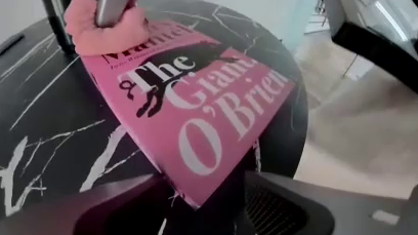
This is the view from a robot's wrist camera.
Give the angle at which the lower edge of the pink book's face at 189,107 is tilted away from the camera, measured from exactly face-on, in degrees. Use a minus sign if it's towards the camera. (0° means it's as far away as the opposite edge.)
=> -40
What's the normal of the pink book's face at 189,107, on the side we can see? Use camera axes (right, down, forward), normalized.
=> x=0.12, y=-0.59, z=-0.80
